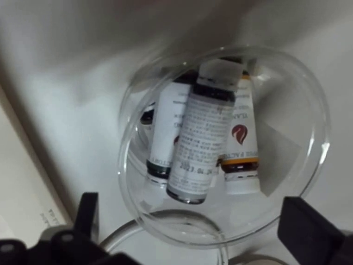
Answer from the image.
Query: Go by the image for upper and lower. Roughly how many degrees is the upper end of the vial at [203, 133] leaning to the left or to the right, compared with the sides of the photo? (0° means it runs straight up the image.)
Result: 15° right.
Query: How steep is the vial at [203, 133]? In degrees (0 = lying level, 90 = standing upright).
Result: 9°.
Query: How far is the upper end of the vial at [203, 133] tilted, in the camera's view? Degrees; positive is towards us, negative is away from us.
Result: 6
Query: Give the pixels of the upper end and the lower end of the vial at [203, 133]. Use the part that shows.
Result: [223, 59] and [185, 203]
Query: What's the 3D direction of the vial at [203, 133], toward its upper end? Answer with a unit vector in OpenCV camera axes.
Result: (0.23, -0.97, -0.12)
